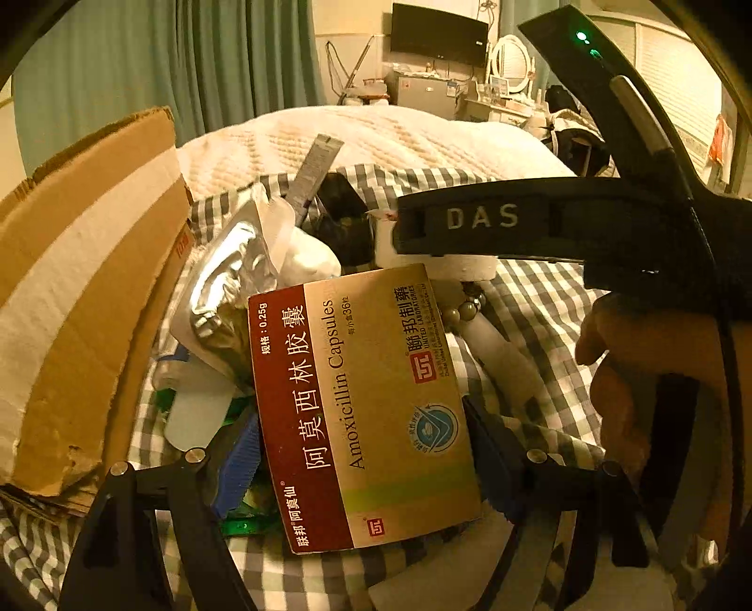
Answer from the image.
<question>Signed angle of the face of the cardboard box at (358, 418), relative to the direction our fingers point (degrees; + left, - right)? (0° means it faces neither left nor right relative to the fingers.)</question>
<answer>1</answer>
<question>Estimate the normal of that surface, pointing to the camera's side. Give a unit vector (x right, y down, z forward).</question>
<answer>(0.03, -0.35, -0.94)</answer>
